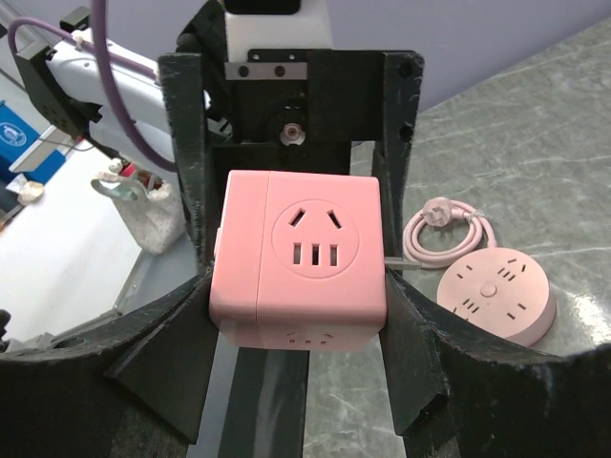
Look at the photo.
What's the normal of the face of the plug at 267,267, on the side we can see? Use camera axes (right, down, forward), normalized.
[0.05, -0.41, -0.91]
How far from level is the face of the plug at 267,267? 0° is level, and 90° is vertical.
43°.
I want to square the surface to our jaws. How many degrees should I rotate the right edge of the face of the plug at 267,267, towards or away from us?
Turn it towards us by 4°.
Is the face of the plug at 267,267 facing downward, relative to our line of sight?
No.
